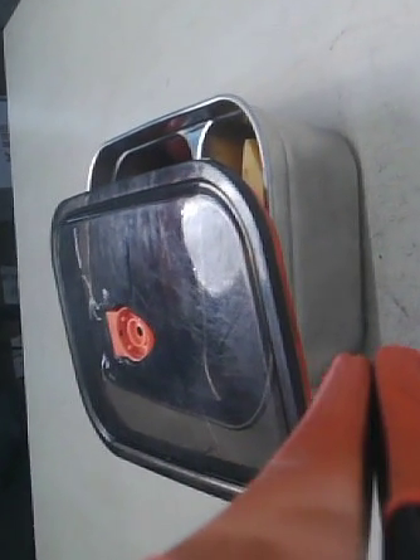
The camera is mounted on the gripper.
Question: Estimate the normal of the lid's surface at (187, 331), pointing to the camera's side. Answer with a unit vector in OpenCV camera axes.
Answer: x=-0.83, y=0.16, z=-0.54

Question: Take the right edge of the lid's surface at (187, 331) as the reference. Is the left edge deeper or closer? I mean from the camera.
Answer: deeper

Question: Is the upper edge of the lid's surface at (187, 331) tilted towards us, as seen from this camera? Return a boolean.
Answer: true

